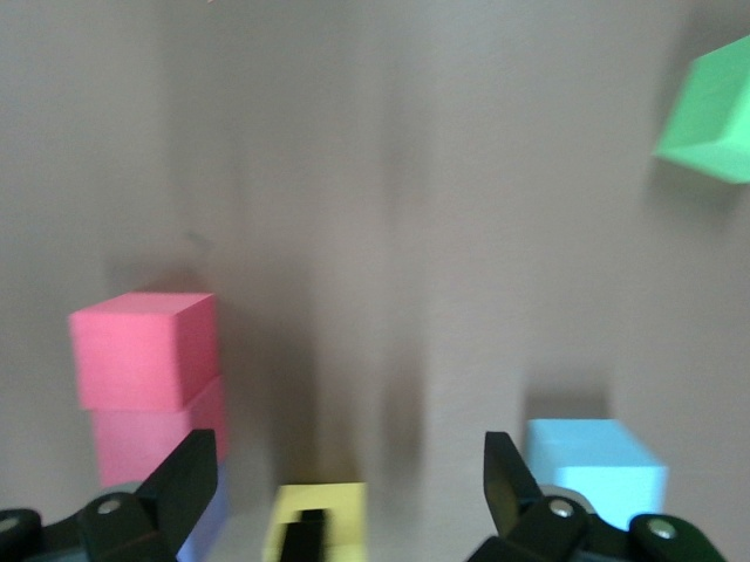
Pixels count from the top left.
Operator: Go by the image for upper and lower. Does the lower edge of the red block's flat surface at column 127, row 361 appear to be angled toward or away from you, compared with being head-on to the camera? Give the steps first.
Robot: Normal (right, down, forward): x=-0.01, y=0.19, z=-0.98
Result: away from me
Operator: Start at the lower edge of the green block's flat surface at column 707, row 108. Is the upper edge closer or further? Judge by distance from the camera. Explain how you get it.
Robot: Normal (right, down, forward): x=-0.95, y=-0.31, z=-0.03
Result: further
